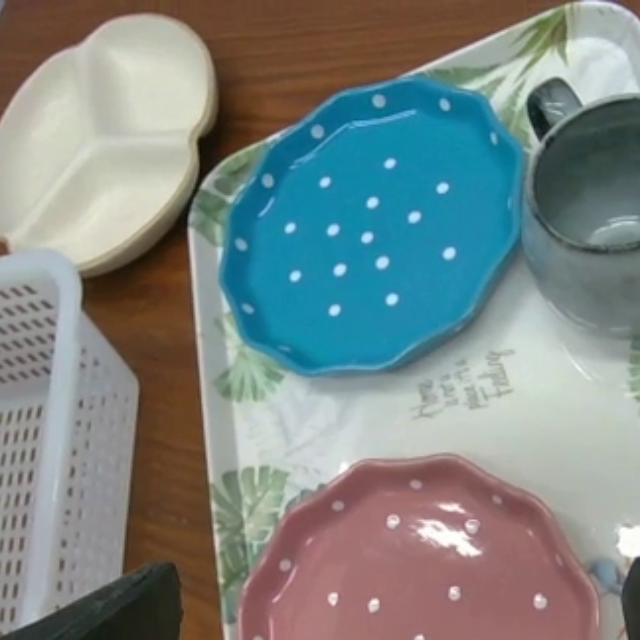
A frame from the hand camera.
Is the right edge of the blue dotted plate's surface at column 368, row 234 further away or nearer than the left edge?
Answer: nearer
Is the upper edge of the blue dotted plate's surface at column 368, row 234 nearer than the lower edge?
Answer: no
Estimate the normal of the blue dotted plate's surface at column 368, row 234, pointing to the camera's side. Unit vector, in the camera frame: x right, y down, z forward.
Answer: (-0.46, -0.42, -0.78)
